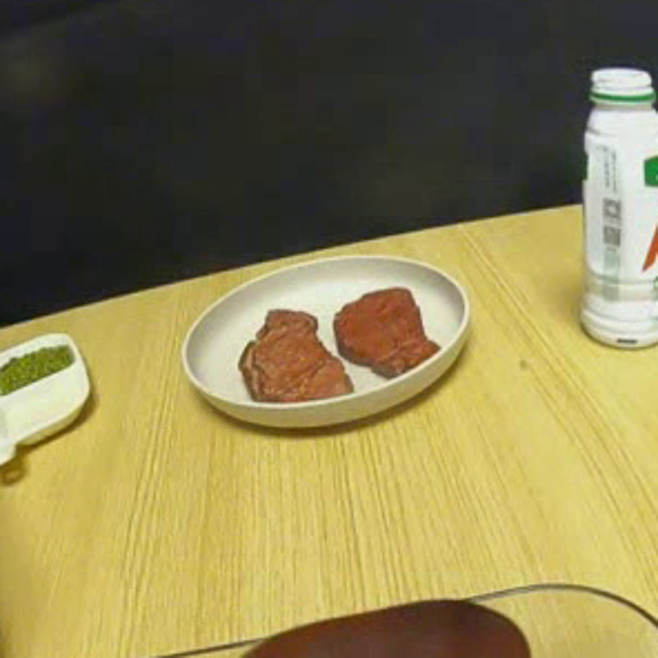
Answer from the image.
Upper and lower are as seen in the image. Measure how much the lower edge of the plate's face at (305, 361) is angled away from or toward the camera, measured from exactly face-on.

53° toward.

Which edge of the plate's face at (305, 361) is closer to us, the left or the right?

Right.

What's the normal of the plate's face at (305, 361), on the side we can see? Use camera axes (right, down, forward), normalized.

[-0.23, -0.81, -0.55]

